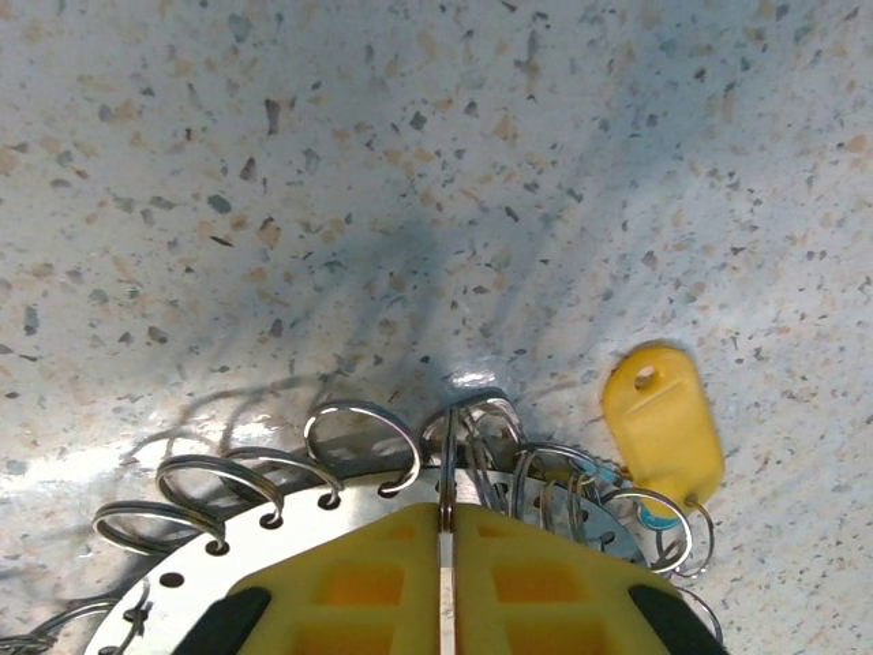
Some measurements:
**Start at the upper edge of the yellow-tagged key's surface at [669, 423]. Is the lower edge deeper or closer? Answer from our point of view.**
deeper

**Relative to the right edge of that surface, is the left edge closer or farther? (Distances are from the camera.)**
closer

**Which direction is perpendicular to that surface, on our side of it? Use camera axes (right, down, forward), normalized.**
x=0.19, y=0.33, z=-0.93

